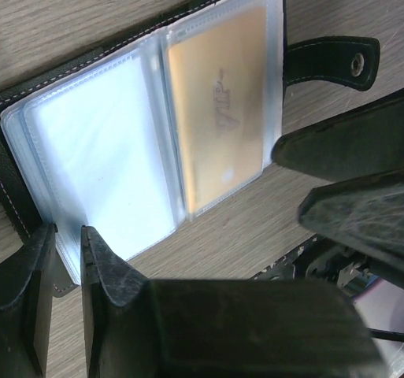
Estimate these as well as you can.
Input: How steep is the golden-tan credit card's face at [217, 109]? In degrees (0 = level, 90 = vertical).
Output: 1 degree.
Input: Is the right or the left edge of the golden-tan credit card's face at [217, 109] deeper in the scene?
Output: Right.
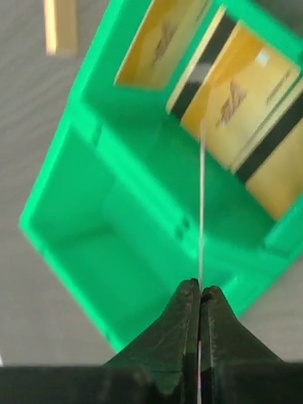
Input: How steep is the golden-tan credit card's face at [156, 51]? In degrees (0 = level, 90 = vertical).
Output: 87 degrees.
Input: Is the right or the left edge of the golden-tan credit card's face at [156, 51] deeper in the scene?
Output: Right.
